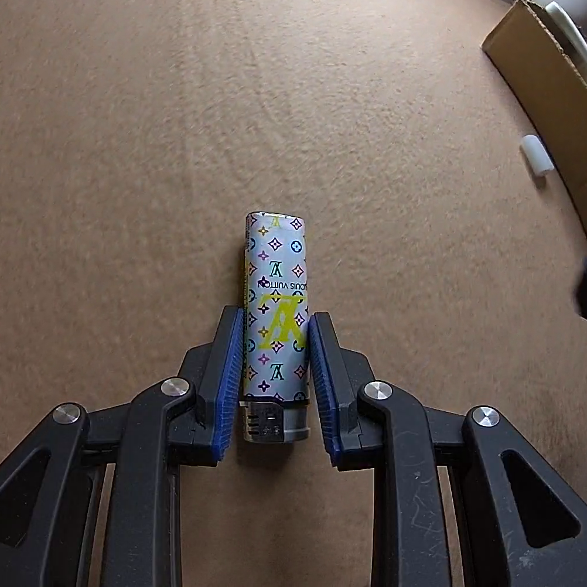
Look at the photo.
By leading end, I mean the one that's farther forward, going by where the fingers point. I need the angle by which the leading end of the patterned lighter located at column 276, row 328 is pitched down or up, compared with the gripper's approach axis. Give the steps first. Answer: Ends: upper column 277, row 212; lower column 275, row 442
Axis, lower to upper (right, down, forward): x=-0.01, y=-0.97, z=0.25
Fingers: x=-0.06, y=-0.44, z=0.89
Result: Up by 49°.
